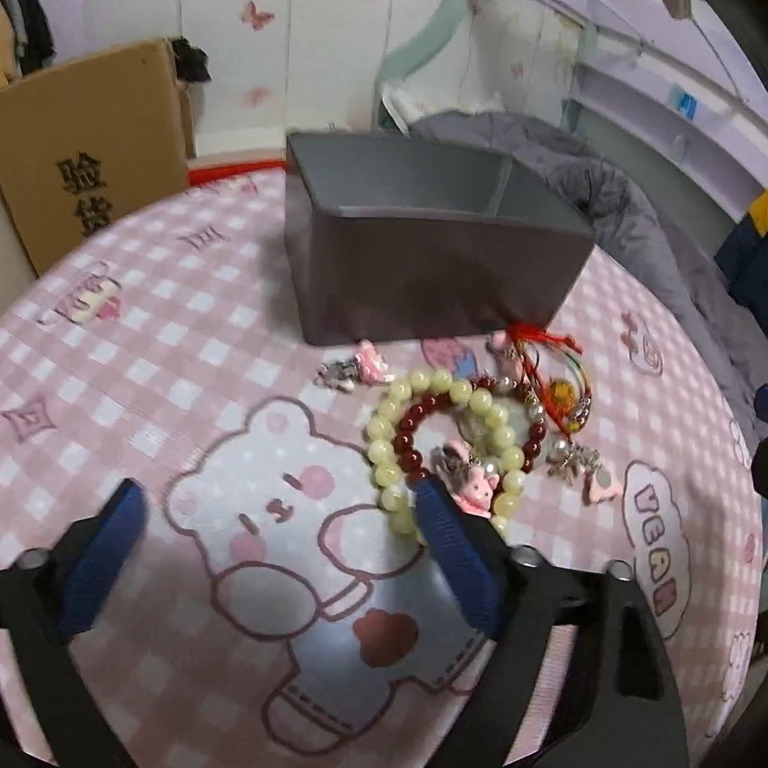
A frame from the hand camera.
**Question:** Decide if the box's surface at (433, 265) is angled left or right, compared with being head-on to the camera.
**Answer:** right

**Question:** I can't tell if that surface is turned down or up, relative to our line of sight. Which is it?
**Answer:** down

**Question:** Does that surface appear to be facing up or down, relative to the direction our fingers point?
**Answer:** down

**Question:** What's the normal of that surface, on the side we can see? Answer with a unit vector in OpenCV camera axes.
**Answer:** x=0.26, y=0.82, z=-0.52

